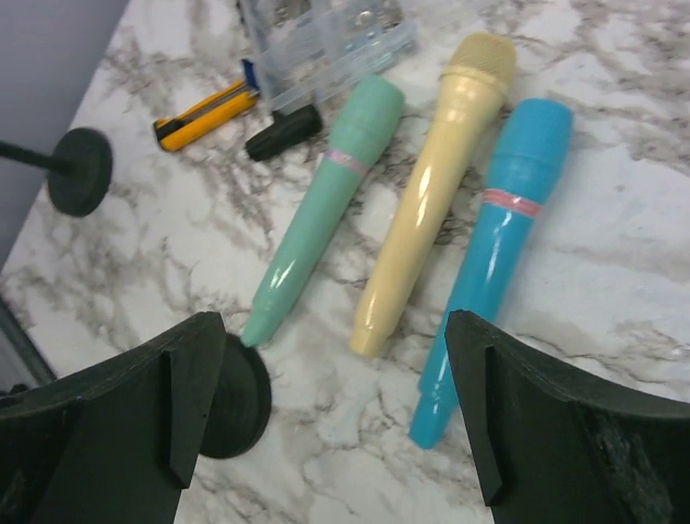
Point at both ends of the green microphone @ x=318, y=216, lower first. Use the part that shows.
x=250, y=346 and x=388, y=82
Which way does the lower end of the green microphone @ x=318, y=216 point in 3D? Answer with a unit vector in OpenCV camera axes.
x=-0.47, y=0.86, z=0.19
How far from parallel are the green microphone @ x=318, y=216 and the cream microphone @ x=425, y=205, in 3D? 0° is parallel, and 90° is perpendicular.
7°
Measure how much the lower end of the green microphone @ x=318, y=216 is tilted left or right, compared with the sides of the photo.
Left by 28°
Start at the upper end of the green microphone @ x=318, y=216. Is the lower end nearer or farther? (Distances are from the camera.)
Farther
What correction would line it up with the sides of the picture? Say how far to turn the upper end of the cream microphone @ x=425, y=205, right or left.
Turn it left by 23°
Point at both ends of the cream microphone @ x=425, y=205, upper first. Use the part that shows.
x=496, y=35 and x=362, y=354
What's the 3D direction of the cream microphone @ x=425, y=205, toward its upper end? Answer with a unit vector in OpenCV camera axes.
x=0.37, y=-0.92, z=-0.14
